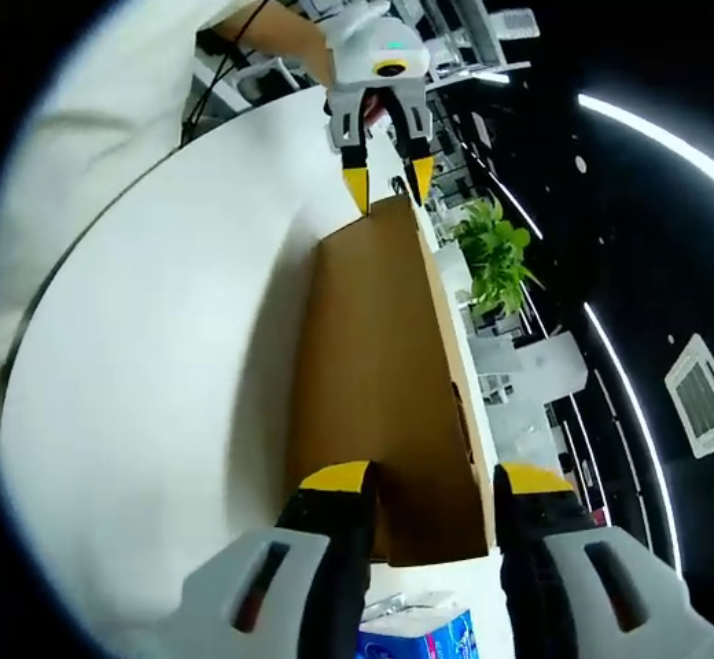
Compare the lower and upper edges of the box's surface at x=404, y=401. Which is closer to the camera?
Lower
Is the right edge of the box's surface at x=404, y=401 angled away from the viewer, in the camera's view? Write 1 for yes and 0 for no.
0
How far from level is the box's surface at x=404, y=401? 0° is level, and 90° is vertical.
88°
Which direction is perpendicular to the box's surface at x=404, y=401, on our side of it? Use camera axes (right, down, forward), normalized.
[-0.57, -0.56, -0.60]
